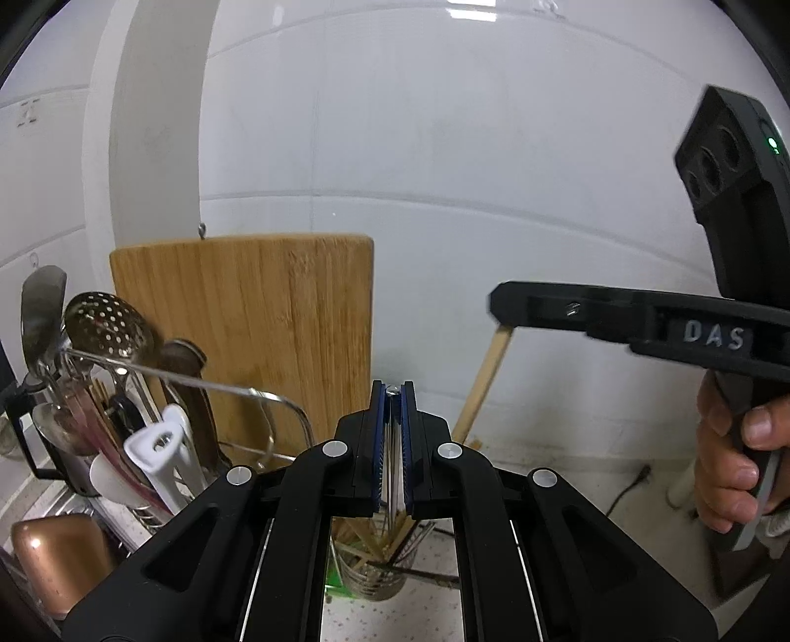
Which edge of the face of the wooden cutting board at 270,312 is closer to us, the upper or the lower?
Upper.
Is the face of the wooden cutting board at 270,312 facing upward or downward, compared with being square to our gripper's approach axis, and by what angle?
Down by 11°.
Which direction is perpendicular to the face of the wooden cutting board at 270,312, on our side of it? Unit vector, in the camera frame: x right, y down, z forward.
x=0.00, y=0.44, z=-0.90
